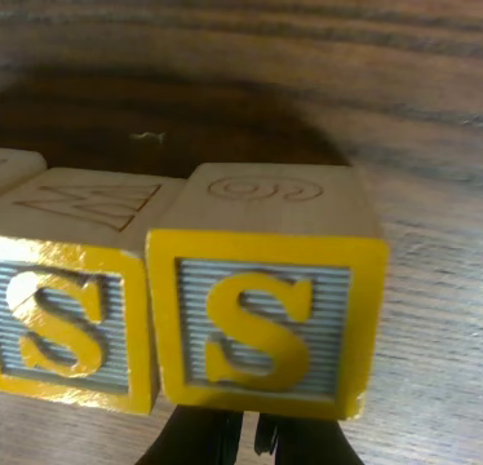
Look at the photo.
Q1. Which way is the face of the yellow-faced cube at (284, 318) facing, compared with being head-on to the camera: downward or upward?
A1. Down.

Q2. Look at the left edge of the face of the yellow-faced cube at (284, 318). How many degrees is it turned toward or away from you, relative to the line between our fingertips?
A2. Away by 7°.

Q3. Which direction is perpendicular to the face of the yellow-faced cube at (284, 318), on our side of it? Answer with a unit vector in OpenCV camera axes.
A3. [-0.10, 0.41, -0.91]

